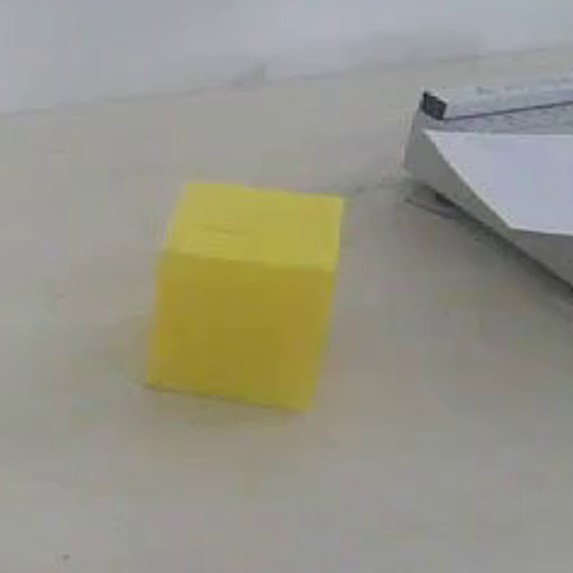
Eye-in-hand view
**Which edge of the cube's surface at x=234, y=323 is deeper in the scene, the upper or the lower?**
the lower edge

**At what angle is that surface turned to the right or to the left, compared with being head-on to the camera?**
to the left by 12 degrees

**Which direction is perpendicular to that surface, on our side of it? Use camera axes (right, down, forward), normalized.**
x=-0.15, y=0.40, z=-0.90

